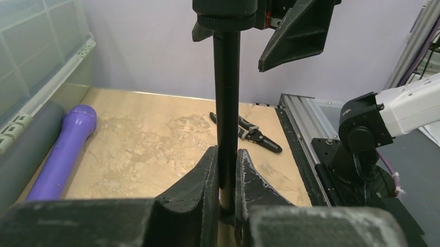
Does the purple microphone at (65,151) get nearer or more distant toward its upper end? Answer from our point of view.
more distant
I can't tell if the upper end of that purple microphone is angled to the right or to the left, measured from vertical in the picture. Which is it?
right
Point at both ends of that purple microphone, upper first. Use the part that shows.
(87,105) and (41,202)
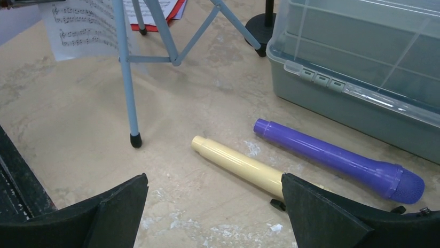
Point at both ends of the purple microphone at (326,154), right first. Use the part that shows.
(422,195) and (255,123)
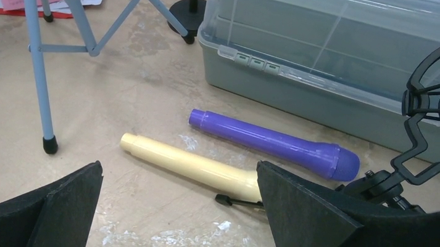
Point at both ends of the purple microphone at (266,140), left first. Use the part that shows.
(190,115) and (358,170)
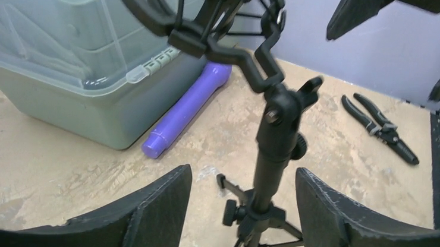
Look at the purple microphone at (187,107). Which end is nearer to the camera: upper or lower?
lower
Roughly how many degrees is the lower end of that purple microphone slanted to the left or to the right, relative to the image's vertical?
left by 40°
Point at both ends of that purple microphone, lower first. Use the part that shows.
(147,155) and (225,60)
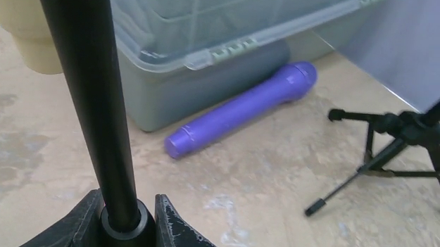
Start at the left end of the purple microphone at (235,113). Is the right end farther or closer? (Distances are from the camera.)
farther
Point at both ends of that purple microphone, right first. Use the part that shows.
(315,68) and (167,151)
